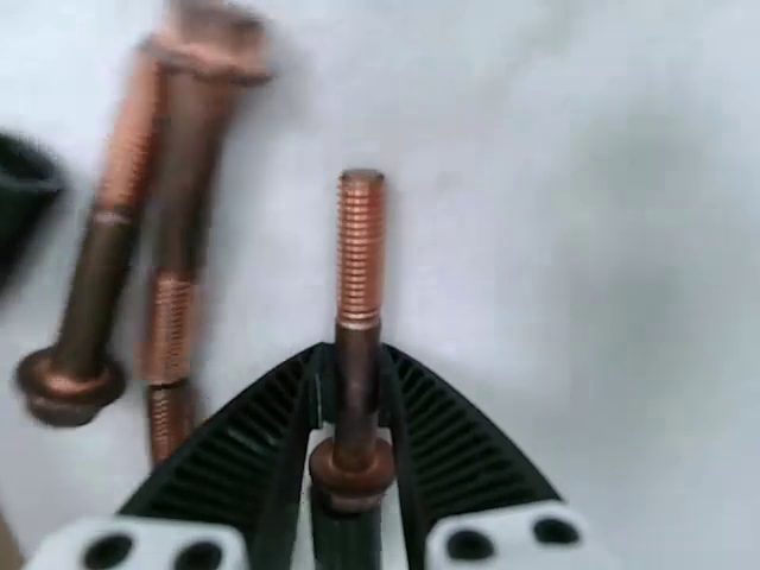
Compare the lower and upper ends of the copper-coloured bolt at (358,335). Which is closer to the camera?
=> Upper
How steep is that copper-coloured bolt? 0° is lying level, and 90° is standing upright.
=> 7 deg
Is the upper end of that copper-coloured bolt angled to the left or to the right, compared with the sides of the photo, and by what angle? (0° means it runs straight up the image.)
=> Right by 2 deg
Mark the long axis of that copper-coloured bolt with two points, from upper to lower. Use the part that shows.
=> (365,170) and (351,512)
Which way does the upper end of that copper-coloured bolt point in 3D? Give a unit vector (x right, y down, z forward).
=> (0.05, -0.94, -0.33)
